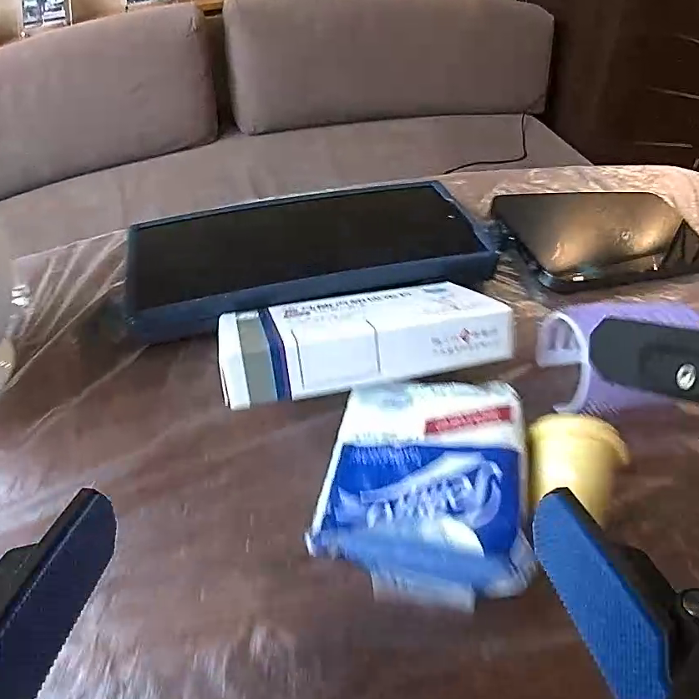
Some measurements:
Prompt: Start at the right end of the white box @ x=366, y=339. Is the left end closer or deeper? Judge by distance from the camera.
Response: closer

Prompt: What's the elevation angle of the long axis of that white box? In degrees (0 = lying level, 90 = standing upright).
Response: 0°

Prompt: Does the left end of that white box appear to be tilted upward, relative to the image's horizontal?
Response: no

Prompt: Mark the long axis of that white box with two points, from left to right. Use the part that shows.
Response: x=218, y=363 and x=513, y=317

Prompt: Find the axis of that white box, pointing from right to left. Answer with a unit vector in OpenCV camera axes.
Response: (-0.96, 0.16, -0.23)

